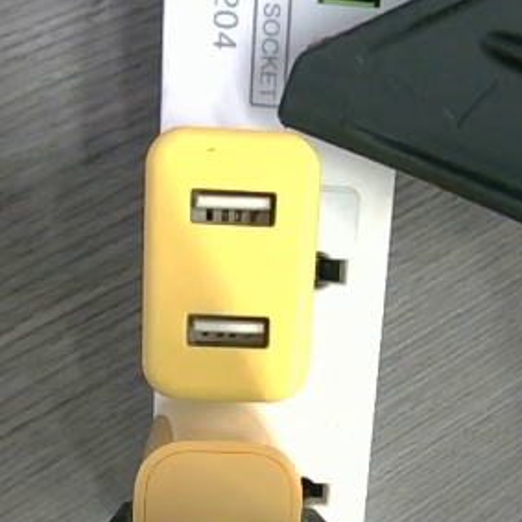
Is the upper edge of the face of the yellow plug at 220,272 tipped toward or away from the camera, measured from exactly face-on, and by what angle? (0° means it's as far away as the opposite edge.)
1° toward

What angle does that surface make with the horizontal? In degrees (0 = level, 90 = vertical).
23°

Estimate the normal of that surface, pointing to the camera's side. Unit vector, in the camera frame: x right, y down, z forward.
x=0.03, y=0.00, z=-1.00

